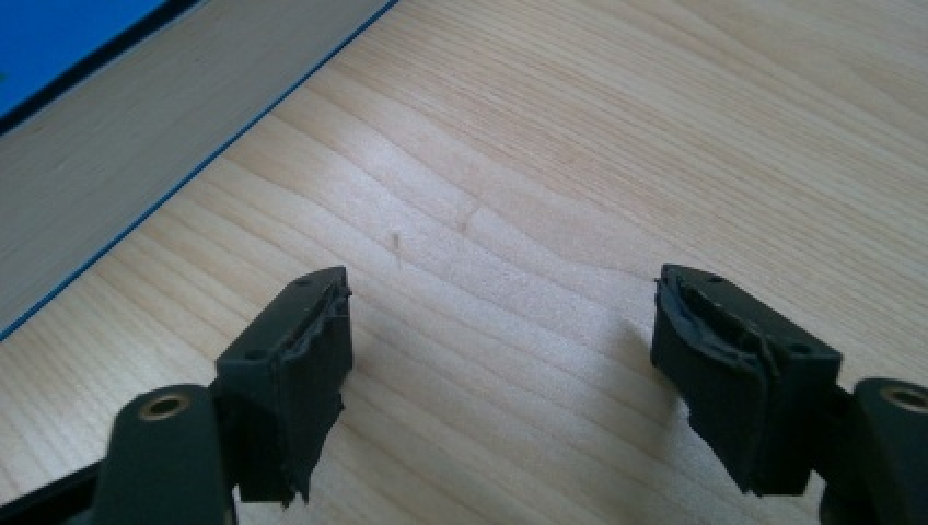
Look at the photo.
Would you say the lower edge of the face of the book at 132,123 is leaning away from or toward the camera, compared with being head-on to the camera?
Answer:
away
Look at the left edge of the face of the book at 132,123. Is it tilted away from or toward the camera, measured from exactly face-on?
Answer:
toward
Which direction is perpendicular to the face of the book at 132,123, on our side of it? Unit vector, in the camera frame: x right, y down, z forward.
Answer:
(0.83, 0.49, -0.26)
